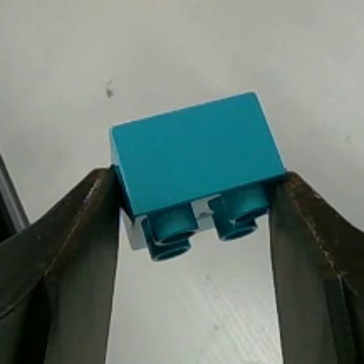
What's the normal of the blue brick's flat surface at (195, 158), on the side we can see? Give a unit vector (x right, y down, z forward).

(0.02, -0.34, -0.94)

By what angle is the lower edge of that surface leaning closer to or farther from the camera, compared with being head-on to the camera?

closer to the camera by 22 deg

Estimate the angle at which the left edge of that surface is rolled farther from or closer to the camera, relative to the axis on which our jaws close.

closer to the camera by 3 deg

